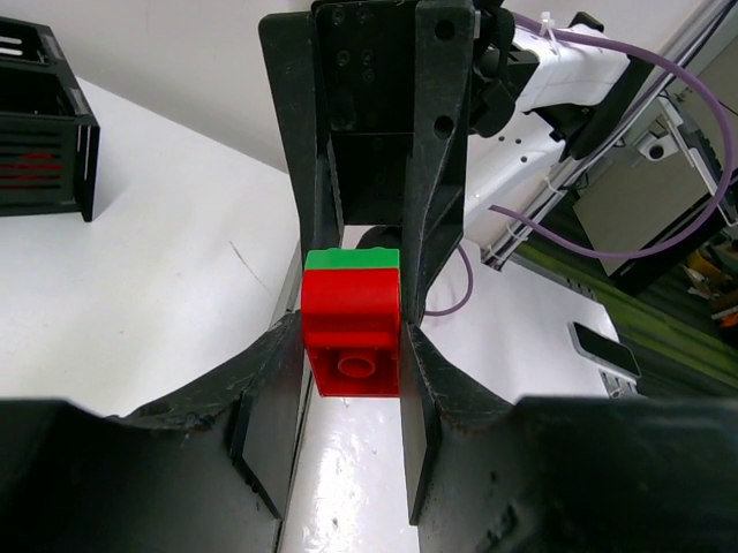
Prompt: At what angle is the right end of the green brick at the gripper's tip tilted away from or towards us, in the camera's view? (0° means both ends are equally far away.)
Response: Towards by 6 deg.

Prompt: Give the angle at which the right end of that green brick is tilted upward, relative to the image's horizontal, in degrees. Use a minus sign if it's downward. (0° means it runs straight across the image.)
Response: 2

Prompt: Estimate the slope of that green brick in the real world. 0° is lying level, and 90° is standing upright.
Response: 30 deg.

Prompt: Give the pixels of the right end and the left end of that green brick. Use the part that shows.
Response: <399, 257> and <304, 260>

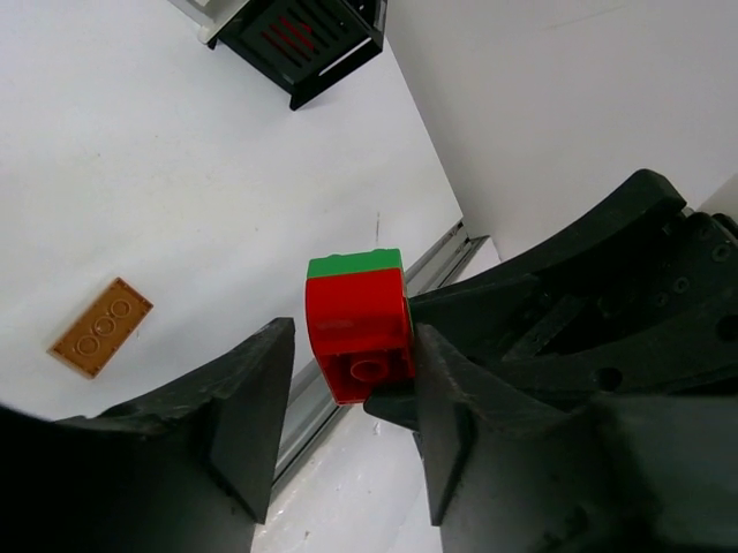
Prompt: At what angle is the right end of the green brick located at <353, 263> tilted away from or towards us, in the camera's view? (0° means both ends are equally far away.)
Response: Towards by 5 deg.

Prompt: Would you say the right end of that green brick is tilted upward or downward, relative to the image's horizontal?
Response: Up.

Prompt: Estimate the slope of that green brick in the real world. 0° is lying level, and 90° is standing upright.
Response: 54 deg.

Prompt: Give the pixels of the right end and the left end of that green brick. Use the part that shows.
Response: <400, 256> and <307, 269>

